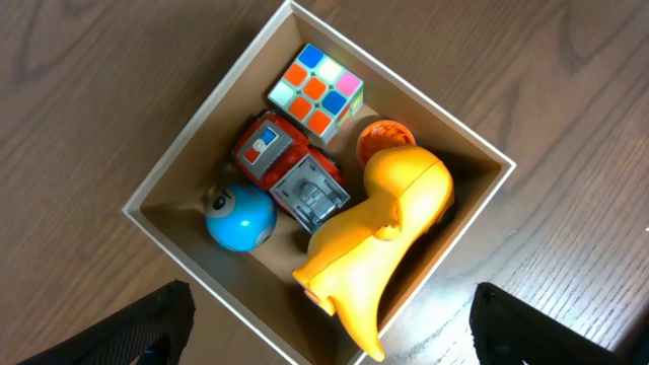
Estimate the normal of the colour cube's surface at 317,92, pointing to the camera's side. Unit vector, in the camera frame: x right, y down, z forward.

[-0.08, -0.06, -1.00]

